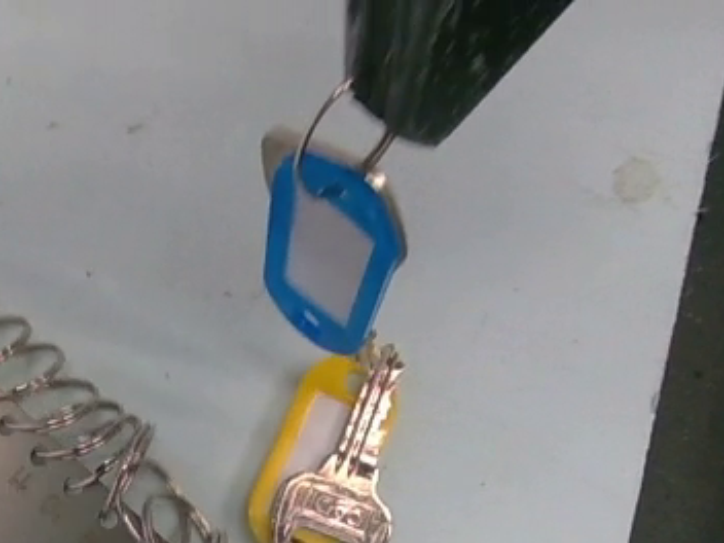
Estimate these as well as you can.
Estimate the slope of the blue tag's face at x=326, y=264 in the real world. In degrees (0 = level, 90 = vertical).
85 degrees
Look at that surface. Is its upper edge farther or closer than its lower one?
closer
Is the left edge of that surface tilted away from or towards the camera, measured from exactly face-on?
away
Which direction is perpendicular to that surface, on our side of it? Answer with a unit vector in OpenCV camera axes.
x=-0.56, y=0.65, z=-0.51
